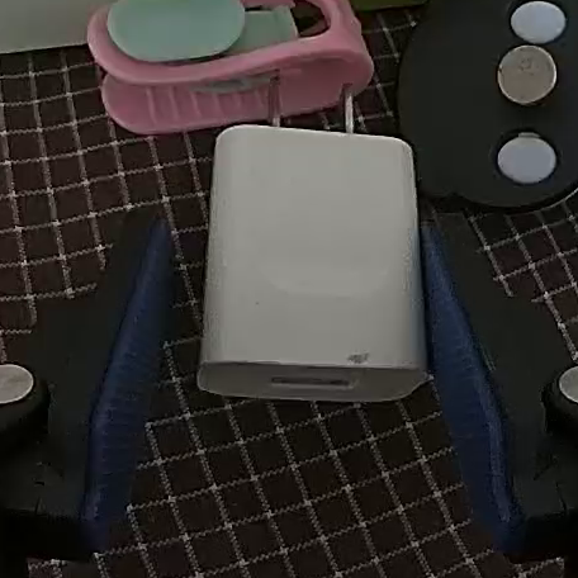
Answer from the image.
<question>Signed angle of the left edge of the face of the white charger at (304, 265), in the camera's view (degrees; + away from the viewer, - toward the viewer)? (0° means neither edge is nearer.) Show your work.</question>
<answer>Normal (right, down, forward): (0.09, -0.33, -0.94)
Result: -6</answer>
